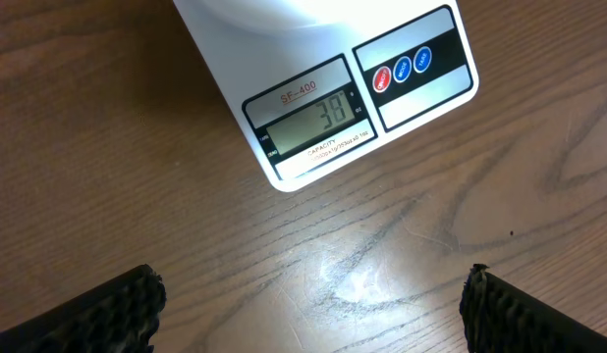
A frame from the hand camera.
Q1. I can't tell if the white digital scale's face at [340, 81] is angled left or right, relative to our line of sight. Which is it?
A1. Right

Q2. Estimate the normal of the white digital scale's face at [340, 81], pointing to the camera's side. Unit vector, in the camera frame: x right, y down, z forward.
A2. x=0.15, y=0.21, z=-0.97

